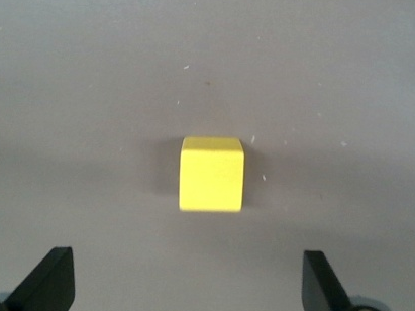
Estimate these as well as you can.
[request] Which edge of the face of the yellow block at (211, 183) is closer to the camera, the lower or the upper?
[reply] Upper
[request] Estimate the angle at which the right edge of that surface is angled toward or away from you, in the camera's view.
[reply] 0 deg
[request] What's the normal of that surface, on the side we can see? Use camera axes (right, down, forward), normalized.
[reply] [0.00, 0.23, -0.97]
